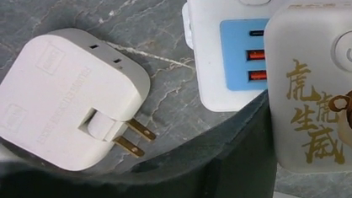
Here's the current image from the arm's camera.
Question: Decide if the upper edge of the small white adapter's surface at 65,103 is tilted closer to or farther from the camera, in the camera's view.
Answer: closer

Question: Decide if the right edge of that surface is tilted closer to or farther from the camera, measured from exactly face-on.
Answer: closer

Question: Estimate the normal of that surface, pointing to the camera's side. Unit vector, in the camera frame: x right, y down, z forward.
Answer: [-0.34, 0.38, -0.86]

